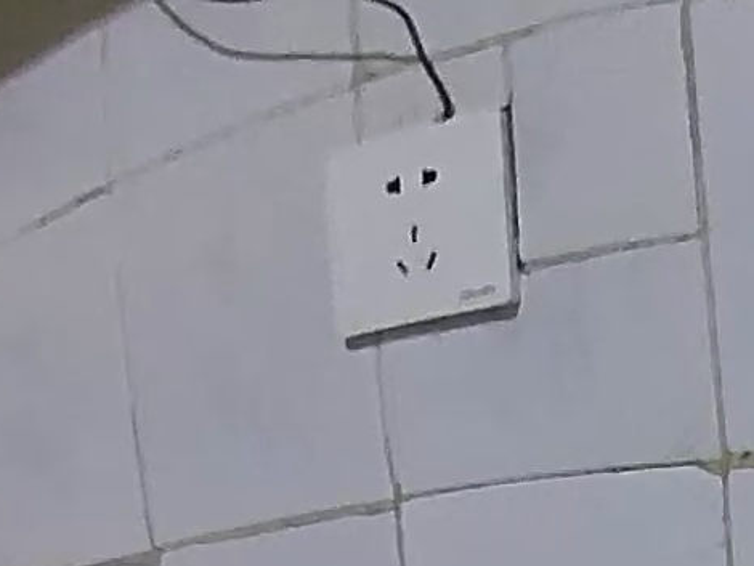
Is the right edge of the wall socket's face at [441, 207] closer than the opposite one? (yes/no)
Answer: yes
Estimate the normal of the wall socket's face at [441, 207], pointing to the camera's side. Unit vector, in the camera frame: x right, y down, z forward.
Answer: [-0.57, -0.07, -0.82]
